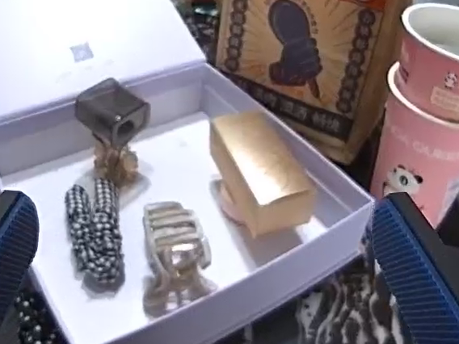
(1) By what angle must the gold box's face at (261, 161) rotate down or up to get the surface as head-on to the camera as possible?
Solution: Turn it down by 47°
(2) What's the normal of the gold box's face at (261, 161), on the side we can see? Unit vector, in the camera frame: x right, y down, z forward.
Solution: [-0.03, -0.71, -0.70]
